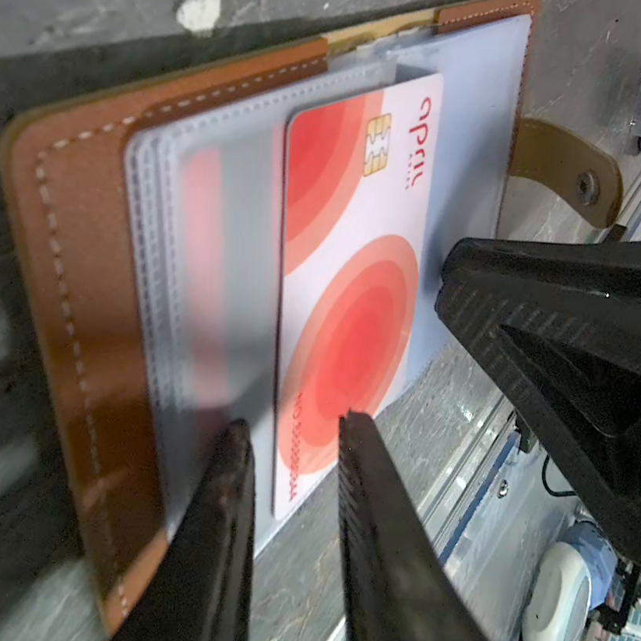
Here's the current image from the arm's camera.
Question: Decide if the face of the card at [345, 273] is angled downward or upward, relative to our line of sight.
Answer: Down

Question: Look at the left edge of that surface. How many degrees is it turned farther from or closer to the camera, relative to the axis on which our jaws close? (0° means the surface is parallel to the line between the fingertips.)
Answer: 47 deg closer

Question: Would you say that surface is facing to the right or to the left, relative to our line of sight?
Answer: Right

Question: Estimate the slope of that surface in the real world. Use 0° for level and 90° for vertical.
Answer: 1 deg

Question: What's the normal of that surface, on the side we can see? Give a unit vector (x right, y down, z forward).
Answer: (0.77, 0.41, -0.50)

